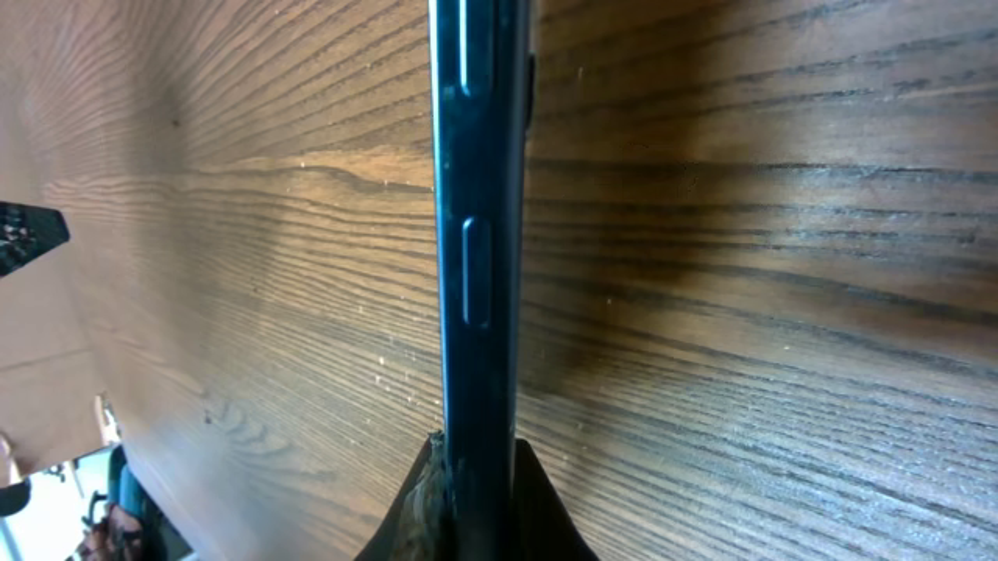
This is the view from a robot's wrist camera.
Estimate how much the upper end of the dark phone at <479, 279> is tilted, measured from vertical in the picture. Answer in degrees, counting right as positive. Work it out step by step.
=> Ends: upper <478, 0>; lower <481, 559>
Result: 0
